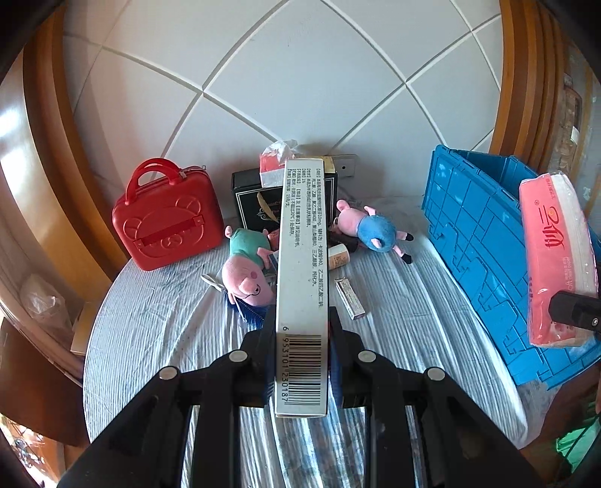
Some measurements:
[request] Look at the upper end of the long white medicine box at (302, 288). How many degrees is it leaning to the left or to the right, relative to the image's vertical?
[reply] 1° to the right
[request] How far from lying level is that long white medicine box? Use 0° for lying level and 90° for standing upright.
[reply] 25°
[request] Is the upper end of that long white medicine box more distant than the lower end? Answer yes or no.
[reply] yes
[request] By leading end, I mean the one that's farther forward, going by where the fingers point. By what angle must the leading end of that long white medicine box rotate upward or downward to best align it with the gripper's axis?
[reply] turn it 56° downward
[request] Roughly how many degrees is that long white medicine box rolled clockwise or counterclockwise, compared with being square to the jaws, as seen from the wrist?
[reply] 1° clockwise
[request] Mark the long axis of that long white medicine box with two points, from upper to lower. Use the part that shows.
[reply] (304, 158) and (300, 417)
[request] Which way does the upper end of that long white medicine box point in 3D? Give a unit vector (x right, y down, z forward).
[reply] x=0.02, y=-0.93, z=0.37
